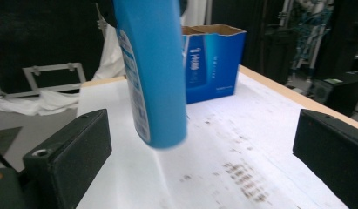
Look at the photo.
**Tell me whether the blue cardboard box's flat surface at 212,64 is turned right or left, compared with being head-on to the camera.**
right

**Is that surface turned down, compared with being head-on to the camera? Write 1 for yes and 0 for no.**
1

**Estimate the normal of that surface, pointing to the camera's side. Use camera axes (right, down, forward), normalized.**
(0.33, 0.51, -0.79)

